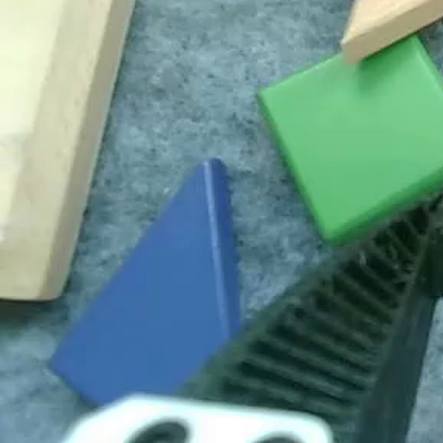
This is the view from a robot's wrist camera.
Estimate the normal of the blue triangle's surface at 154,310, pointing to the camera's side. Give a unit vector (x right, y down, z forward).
(-0.32, -0.13, -0.94)
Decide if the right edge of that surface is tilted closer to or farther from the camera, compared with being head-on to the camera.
Closer
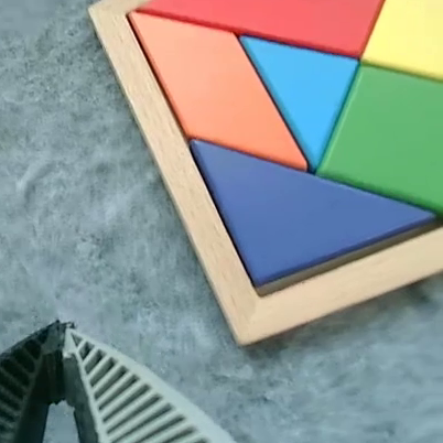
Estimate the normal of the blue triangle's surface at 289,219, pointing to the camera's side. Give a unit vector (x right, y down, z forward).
(0.00, -0.28, -0.96)
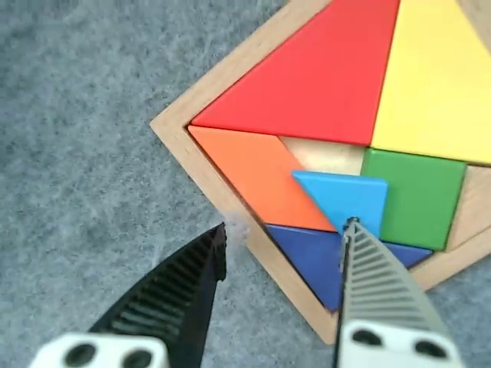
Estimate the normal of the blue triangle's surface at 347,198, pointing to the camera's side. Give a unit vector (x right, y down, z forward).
(-0.13, 0.25, -0.96)
